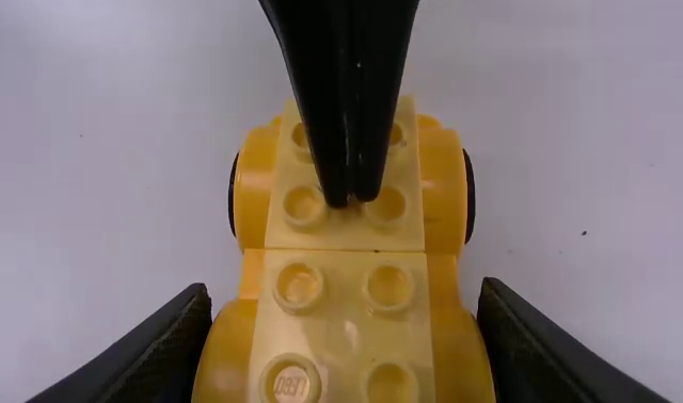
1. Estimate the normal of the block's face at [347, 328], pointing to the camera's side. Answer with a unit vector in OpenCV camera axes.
[-0.06, -0.42, -0.90]
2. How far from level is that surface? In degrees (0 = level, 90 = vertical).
1°
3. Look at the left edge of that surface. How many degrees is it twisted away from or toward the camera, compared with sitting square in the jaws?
away by 3°
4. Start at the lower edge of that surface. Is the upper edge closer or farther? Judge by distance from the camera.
farther
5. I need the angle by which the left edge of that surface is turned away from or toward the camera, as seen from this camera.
away by 3°
